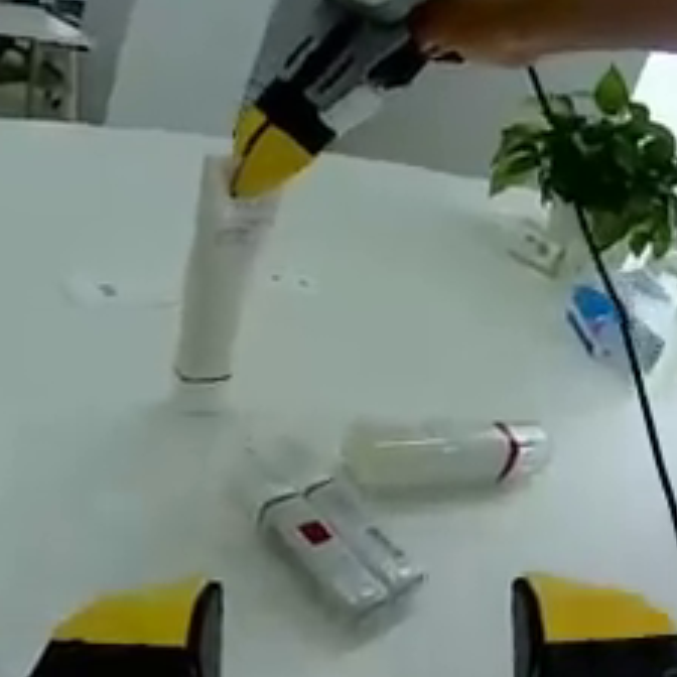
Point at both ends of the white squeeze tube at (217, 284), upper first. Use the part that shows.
(244, 158) and (193, 410)
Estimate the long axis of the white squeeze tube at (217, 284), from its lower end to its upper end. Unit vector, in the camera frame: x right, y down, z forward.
[0.26, -0.84, -0.47]
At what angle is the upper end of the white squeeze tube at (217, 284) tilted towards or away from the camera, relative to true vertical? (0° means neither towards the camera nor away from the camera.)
Towards by 1°
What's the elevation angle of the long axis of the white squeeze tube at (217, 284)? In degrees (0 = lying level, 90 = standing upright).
87°
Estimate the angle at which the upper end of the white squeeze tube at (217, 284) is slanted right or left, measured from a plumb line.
Left by 3°
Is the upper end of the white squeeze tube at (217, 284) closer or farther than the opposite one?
Closer
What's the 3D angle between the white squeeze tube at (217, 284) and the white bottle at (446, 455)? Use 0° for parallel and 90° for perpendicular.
90°
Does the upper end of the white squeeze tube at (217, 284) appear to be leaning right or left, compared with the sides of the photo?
Right
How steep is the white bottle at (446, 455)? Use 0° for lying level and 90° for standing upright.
3°
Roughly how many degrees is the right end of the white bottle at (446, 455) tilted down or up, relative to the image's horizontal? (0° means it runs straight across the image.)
Up by 2°
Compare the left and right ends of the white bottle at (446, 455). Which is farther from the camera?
Right
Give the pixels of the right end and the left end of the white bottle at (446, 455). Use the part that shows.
(548, 449) and (342, 457)
